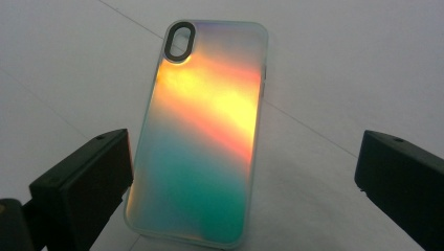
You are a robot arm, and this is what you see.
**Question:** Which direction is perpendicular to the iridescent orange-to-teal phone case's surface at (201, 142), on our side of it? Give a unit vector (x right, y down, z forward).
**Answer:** [-0.08, -0.24, -0.97]

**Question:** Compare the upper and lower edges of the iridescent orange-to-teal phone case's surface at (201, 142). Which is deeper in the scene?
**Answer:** The upper edge.

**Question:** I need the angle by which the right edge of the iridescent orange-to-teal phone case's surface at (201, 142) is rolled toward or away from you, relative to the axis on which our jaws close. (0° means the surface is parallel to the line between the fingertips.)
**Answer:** 5 degrees toward me.

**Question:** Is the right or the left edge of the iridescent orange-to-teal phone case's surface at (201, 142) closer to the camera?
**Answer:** The right edge.

